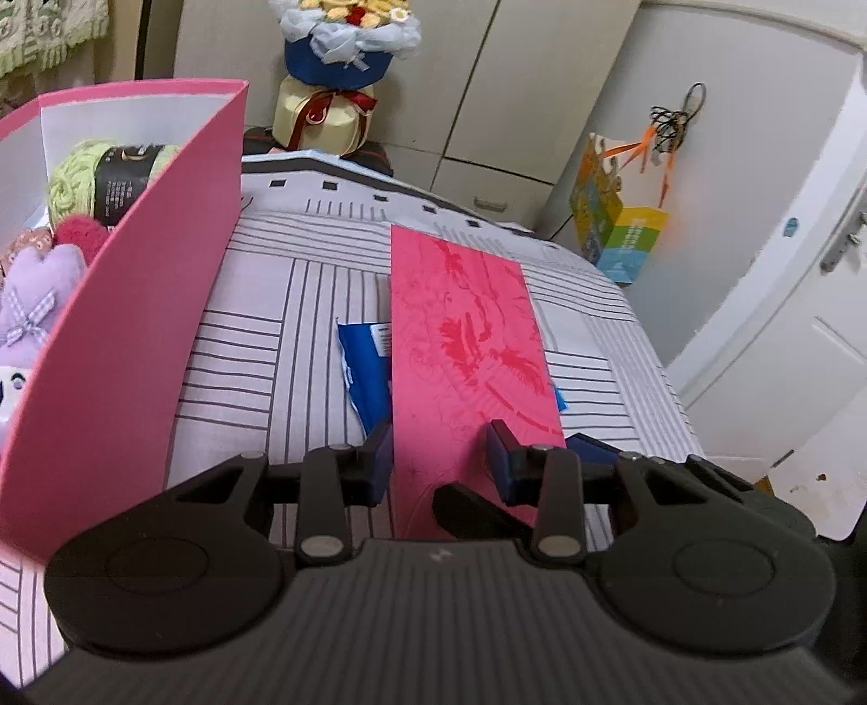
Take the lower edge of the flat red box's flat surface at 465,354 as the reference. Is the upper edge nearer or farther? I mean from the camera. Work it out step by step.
Normal (right, down, forward): [0.44, -0.47, -0.77]
Result: Farther
